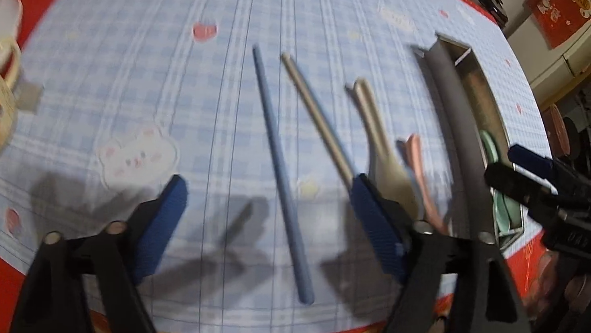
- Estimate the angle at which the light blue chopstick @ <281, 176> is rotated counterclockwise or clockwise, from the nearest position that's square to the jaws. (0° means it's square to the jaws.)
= Counterclockwise by 14 degrees.
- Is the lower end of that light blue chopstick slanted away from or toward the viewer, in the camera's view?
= Toward the viewer.
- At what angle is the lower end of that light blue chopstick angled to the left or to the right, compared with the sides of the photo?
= To the right by 12 degrees.
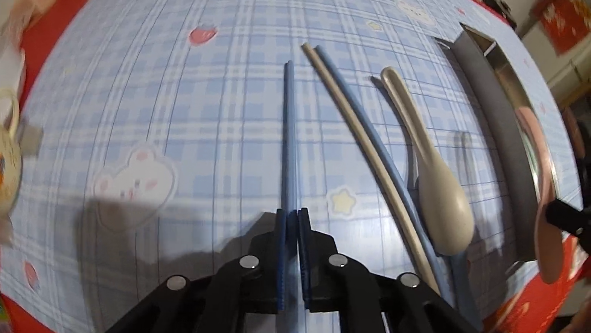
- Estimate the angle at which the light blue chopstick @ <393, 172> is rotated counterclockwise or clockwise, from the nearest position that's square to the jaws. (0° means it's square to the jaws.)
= Counterclockwise by 28 degrees.
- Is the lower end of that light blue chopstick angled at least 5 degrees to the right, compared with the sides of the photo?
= Yep.
